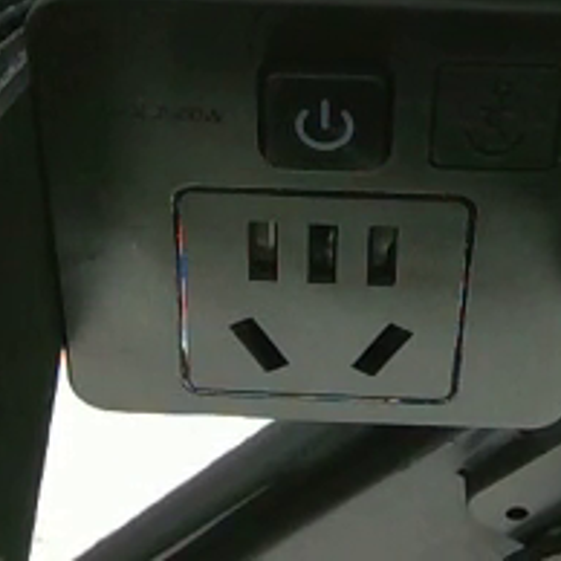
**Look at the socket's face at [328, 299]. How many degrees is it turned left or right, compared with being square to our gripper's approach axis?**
Left by 1 degree

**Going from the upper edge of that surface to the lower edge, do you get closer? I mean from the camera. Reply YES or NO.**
NO

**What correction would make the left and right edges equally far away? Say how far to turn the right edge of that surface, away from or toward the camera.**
Turn it away from the camera by 1 degree

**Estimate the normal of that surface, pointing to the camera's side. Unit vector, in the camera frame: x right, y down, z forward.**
x=-0.05, y=0.70, z=-0.71

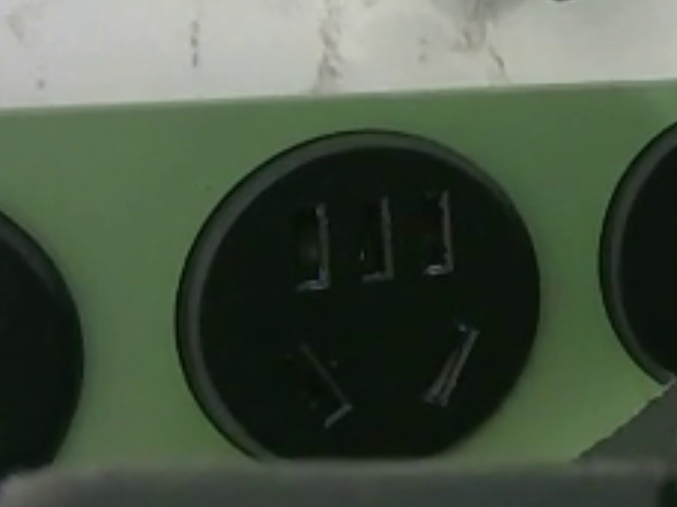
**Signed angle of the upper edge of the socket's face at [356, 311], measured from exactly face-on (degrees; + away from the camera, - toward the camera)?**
-6

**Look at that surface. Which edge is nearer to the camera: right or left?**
Left

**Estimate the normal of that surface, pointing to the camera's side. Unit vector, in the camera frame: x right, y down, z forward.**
x=0.22, y=0.05, z=-0.98

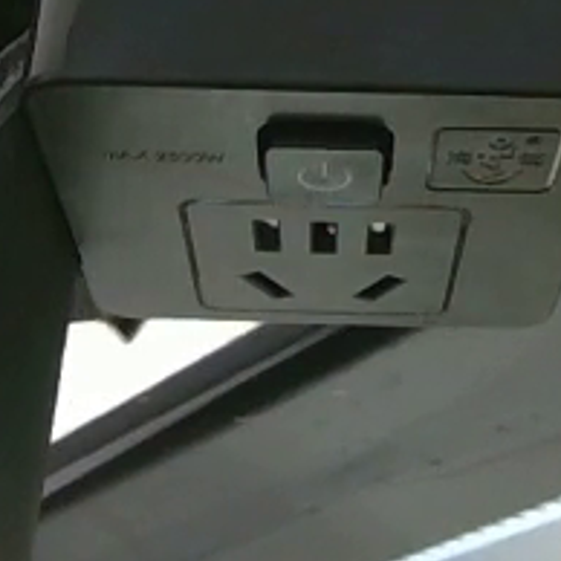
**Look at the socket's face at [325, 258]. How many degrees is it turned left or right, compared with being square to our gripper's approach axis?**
Left by 1 degree

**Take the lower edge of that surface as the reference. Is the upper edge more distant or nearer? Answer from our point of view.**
Nearer

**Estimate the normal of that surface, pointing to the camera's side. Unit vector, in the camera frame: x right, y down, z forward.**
x=-0.05, y=0.90, z=-0.44

